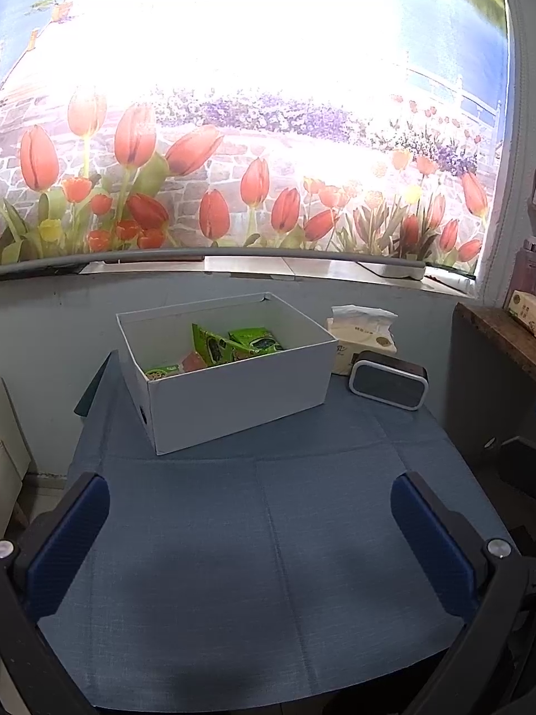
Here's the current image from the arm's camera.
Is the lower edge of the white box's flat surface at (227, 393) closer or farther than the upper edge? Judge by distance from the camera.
farther
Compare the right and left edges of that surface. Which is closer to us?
left
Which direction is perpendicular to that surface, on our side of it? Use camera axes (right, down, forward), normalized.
[0.55, 0.47, -0.69]
